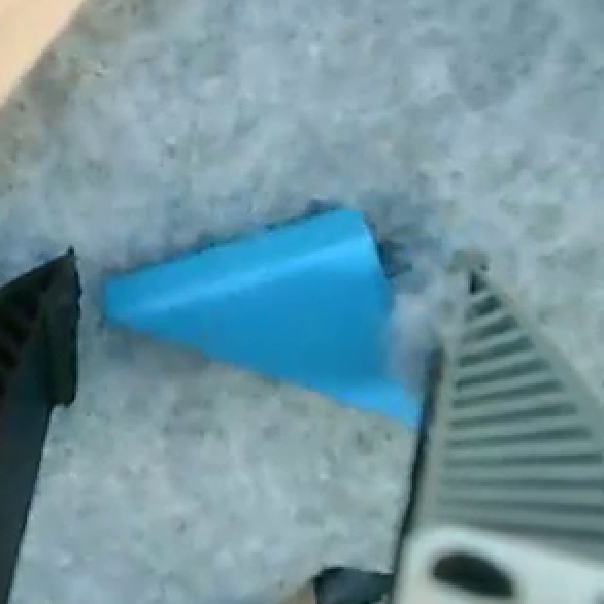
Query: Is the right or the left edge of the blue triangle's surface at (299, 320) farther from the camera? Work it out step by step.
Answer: Normal (right, down, forward): (0.12, 0.60, -0.79)
Result: right
